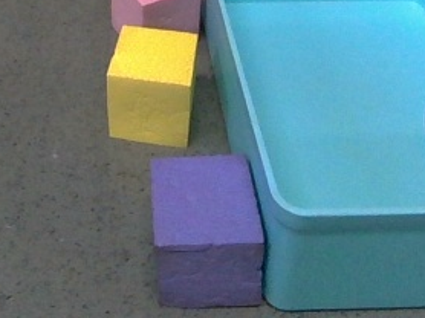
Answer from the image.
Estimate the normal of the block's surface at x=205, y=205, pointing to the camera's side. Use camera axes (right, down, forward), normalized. [0.09, -0.64, -0.77]
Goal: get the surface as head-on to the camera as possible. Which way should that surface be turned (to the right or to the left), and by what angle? turn it 6° left
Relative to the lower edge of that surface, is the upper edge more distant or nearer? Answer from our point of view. more distant
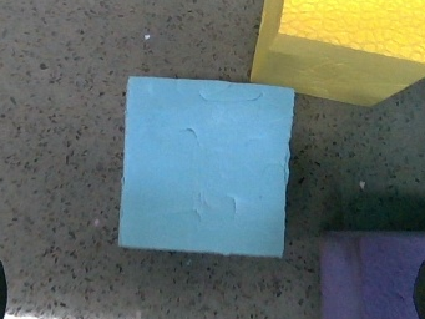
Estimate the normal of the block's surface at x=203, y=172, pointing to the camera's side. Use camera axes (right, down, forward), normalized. [0.10, -0.06, -0.99]
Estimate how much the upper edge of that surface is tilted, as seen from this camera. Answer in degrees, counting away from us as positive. 2
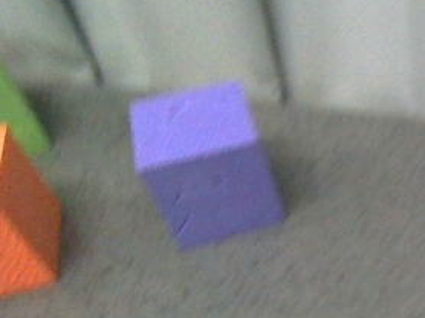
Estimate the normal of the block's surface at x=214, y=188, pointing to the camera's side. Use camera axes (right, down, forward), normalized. [0.13, 0.60, -0.79]
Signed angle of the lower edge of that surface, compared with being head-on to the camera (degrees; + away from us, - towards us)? 40
